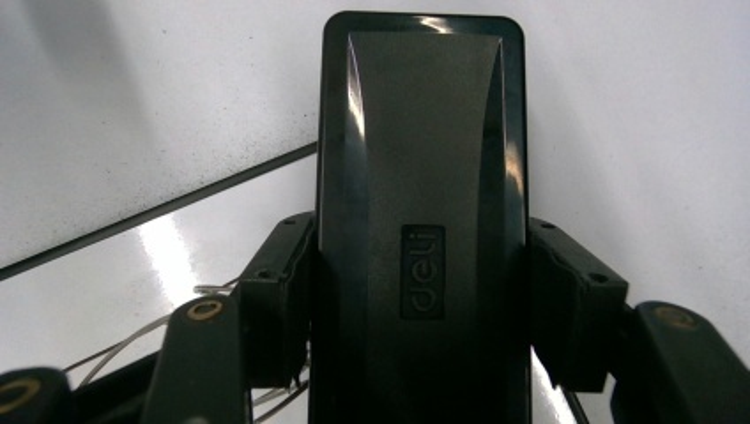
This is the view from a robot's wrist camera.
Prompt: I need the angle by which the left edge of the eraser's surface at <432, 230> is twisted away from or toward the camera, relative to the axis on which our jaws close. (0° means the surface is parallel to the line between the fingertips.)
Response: 0 degrees

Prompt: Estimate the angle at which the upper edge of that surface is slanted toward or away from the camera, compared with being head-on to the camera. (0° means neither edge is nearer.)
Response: away from the camera by 2 degrees

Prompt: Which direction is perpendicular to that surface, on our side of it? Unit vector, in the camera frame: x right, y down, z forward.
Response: [0.01, -0.09, -1.00]

